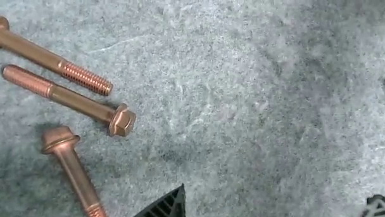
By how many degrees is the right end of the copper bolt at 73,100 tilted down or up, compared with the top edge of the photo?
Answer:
Down by 24°.
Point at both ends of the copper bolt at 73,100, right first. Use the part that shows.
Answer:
133,126 and 2,69
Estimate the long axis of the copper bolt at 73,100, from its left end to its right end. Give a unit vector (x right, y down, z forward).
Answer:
[0.92, 0.40, -0.06]
